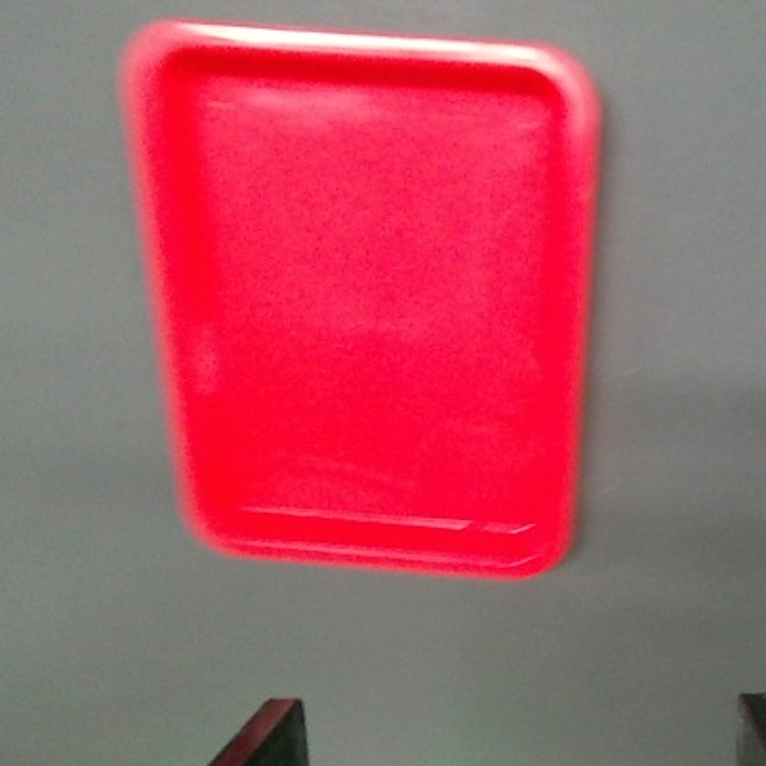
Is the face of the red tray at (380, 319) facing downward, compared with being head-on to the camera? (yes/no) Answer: yes
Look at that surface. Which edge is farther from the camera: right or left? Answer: the left edge
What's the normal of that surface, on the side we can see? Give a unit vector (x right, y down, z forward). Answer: x=-0.27, y=0.26, z=-0.93
